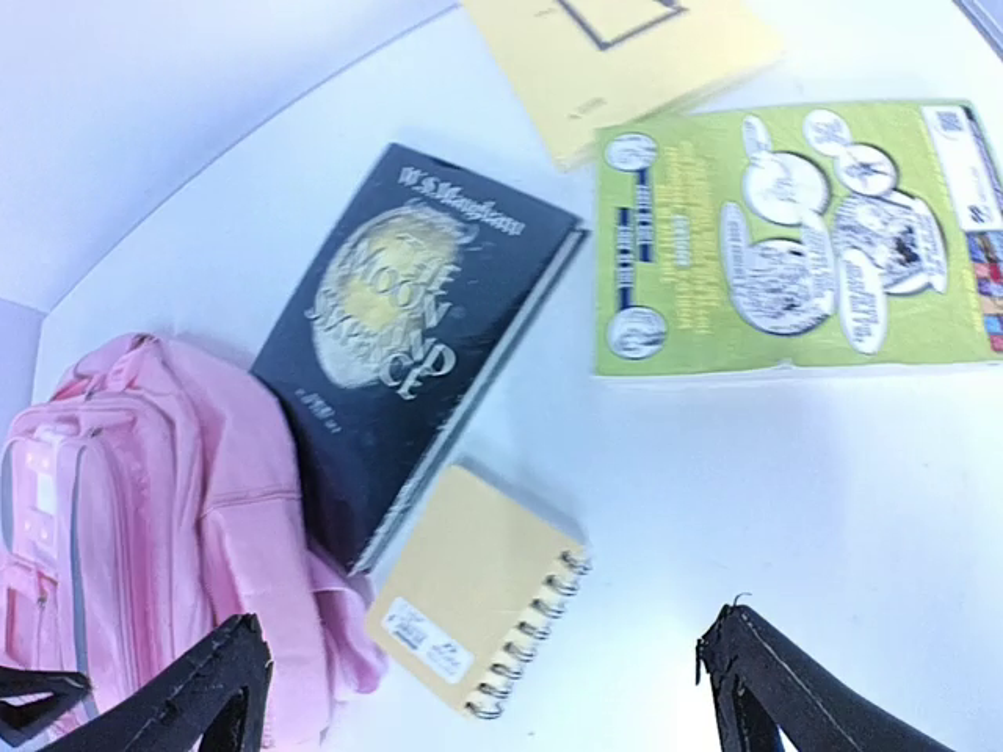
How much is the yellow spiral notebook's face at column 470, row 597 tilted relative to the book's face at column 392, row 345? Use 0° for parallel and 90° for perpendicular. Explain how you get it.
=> Normal (right, down, forward): [-0.42, -0.26, -0.87]
Other normal: [-0.41, -0.22, -0.89]
Result: 3°
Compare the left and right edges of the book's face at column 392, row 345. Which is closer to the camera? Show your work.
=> Normal (right, down, forward): [-0.41, -0.22, -0.89]
Result: The right edge
